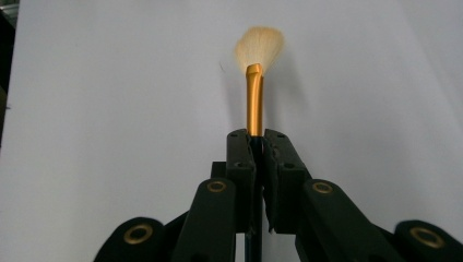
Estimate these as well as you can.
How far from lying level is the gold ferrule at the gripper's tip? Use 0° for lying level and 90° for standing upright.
30°

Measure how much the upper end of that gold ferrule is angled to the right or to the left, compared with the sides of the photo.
right by 1°

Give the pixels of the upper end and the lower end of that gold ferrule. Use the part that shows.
x=256, y=63 and x=255, y=135

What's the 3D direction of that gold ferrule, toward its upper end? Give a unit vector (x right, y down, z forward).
[-0.01, -0.98, -0.18]

